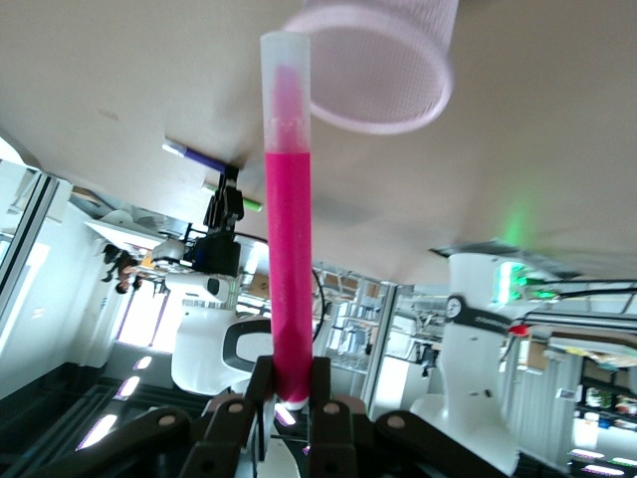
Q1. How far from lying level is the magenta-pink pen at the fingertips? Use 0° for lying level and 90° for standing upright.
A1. 61 degrees

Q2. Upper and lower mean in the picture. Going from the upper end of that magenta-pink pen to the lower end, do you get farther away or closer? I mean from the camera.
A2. Farther away

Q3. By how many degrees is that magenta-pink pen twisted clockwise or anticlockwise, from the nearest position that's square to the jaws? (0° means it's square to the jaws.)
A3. 0 degrees

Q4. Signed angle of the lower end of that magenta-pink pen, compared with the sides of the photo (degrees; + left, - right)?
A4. -1

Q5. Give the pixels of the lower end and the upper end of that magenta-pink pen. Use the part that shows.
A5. column 293, row 409 and column 284, row 32

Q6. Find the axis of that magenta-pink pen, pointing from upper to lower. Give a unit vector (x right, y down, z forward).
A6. x=0.00, y=0.97, z=0.24

